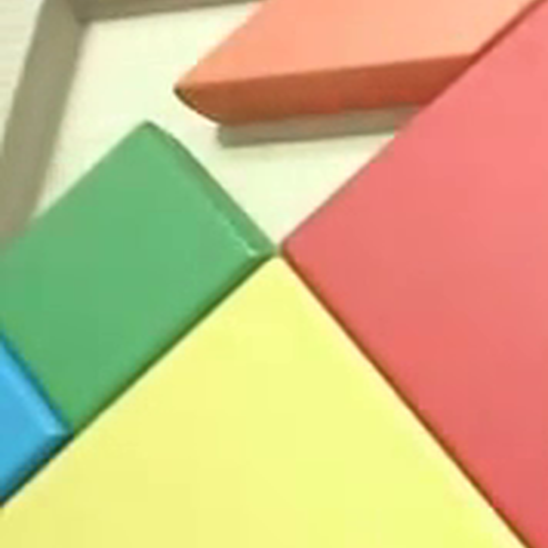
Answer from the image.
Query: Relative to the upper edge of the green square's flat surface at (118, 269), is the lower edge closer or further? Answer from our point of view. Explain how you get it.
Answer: Normal (right, down, forward): (-0.60, -0.43, -0.68)
Result: closer
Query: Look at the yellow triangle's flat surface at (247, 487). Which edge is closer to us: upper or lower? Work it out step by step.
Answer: Normal (right, down, forward): (-0.60, -0.42, -0.68)
Result: lower
